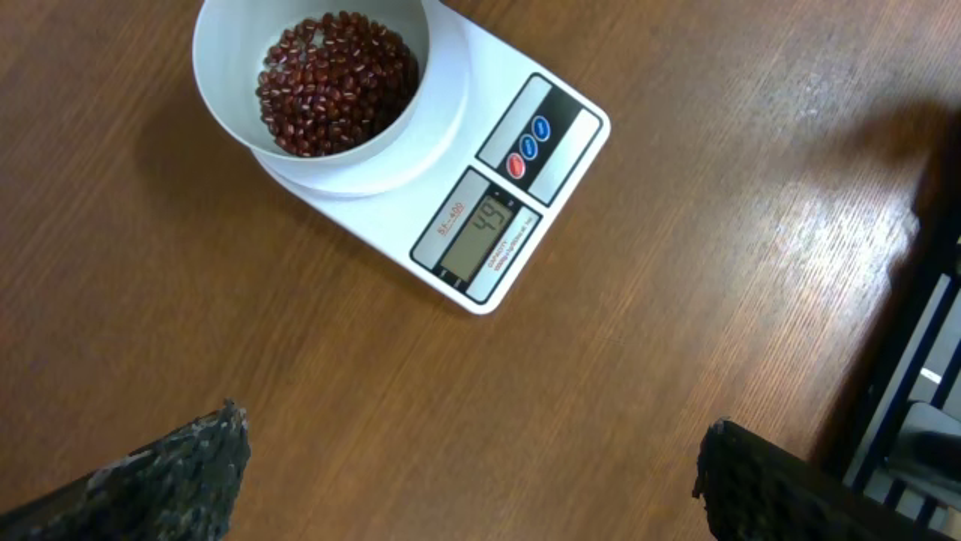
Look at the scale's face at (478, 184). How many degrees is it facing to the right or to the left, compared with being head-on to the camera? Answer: 5 degrees right
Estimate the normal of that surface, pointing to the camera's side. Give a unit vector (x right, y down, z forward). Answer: (0.10, -0.05, -0.99)
